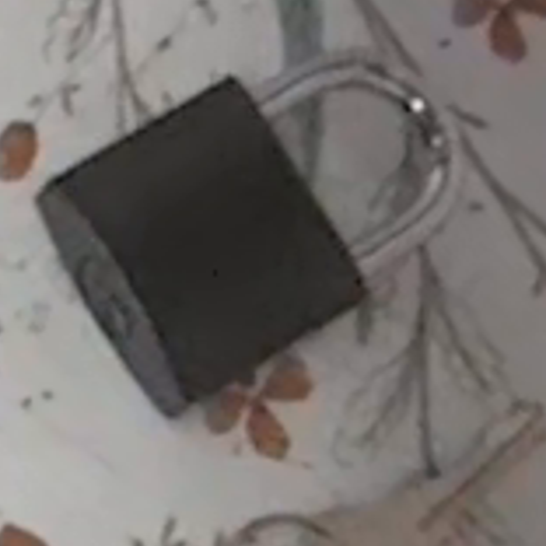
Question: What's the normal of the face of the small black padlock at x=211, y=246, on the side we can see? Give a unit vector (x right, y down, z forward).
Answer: (0.34, -0.32, -0.88)

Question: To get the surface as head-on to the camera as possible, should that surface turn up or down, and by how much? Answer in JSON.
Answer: {"turn": "down", "degrees": 20}

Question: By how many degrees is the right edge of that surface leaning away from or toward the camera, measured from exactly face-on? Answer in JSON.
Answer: {"direction": "away", "degrees": 20}

